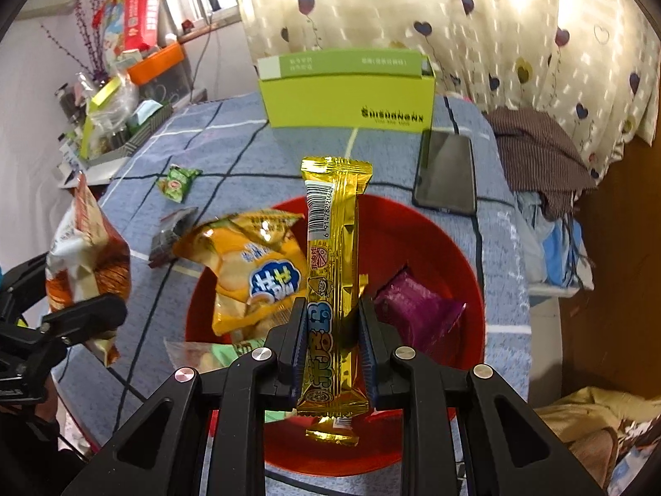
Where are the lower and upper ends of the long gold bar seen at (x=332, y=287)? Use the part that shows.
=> (x=332, y=417) and (x=332, y=156)
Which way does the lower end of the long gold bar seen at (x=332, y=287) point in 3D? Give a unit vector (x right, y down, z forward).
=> x=0.00, y=1.00, z=-0.09
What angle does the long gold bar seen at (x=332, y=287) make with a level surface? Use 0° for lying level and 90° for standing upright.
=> 27°.
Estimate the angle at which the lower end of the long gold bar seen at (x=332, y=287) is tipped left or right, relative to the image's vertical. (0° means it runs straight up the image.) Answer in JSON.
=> {"direction": "none", "degrees": 0}
